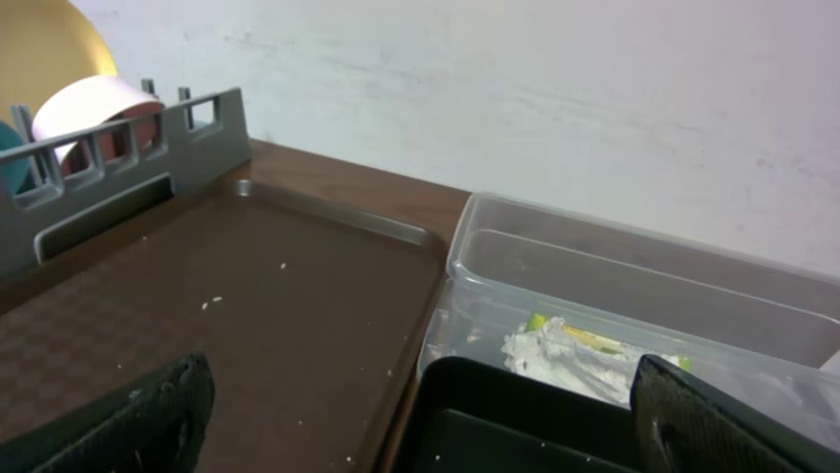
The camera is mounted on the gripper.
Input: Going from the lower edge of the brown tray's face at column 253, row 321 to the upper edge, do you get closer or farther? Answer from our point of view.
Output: farther
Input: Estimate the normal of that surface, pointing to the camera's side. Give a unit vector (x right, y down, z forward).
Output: (0.16, -0.85, -0.50)
